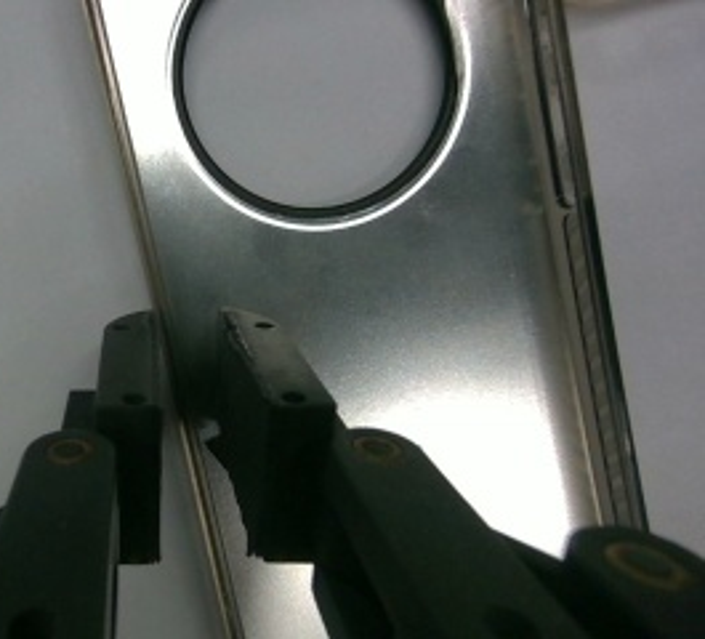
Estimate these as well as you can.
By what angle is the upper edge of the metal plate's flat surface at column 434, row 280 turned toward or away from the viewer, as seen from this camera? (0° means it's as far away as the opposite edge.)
0 degrees
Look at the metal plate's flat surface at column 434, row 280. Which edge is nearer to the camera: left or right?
left
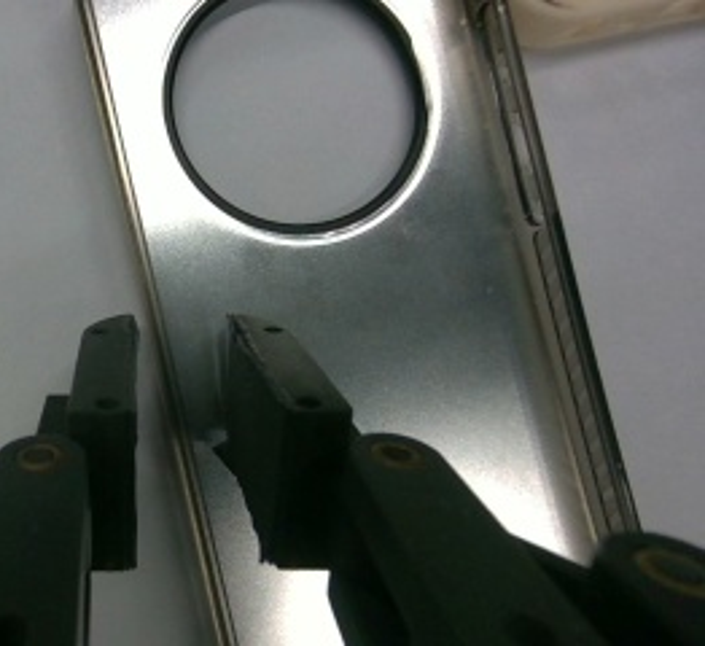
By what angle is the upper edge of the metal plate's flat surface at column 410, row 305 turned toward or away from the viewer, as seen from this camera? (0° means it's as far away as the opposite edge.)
7 degrees away
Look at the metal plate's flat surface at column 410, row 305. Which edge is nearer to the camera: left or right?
left
